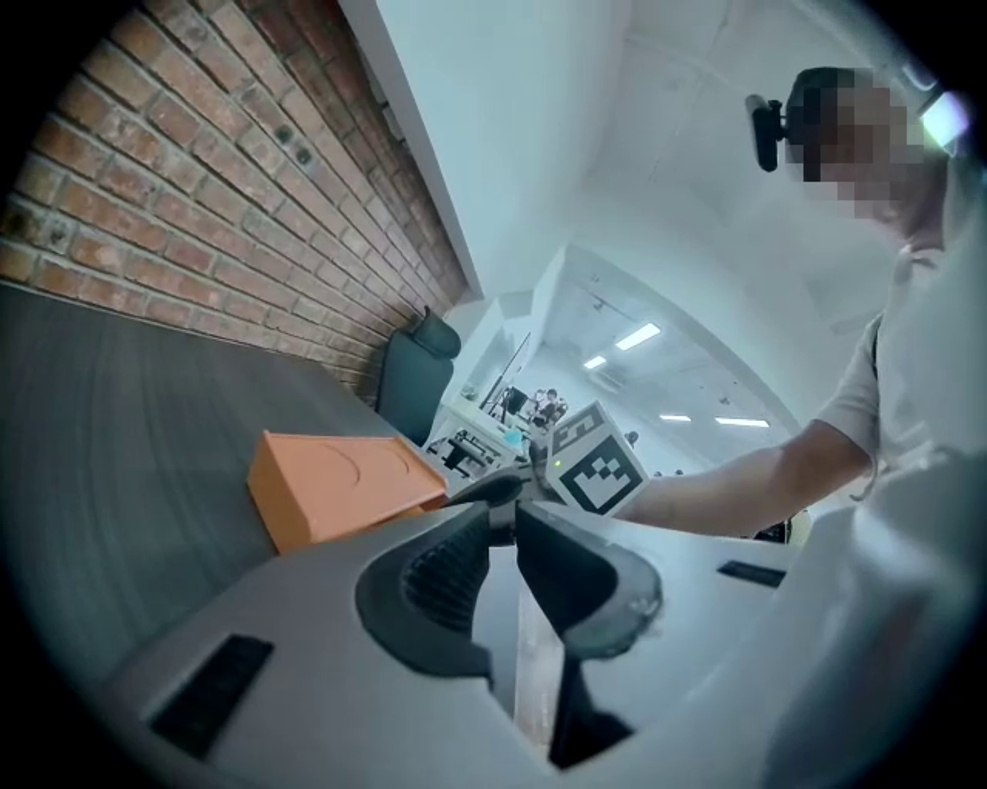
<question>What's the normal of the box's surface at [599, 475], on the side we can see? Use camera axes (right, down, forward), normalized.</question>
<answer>(-0.02, -0.01, -1.00)</answer>
